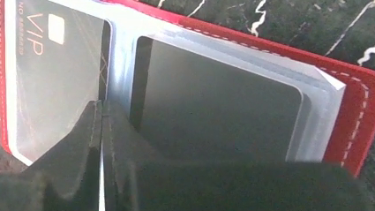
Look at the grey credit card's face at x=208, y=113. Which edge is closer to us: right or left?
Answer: right
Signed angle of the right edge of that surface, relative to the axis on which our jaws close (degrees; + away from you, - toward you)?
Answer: -42
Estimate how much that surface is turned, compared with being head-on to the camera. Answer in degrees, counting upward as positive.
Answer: -21
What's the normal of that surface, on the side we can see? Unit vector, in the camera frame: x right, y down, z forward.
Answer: x=-0.50, y=0.30, z=-0.82
